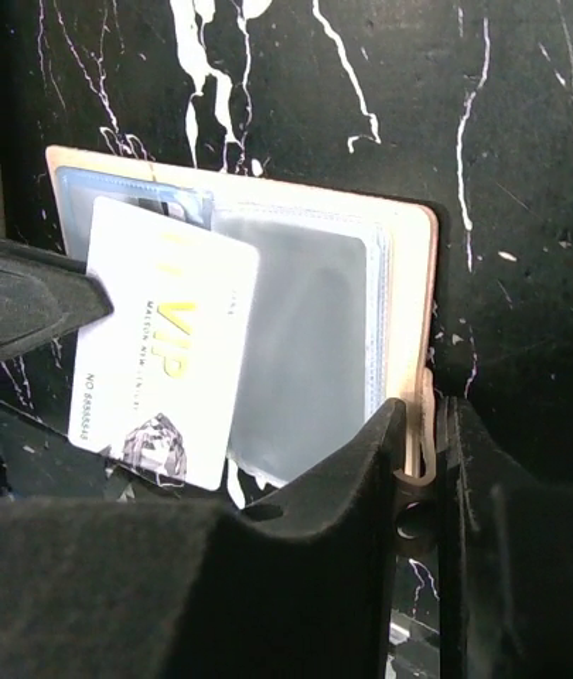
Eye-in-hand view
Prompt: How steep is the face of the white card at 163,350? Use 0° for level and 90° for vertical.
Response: 22°

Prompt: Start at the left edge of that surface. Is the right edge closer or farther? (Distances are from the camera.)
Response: closer

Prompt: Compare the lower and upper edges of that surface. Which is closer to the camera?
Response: the upper edge

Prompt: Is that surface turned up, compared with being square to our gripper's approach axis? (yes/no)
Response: yes

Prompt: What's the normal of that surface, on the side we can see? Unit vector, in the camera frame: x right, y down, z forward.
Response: [-0.39, 0.26, -0.88]

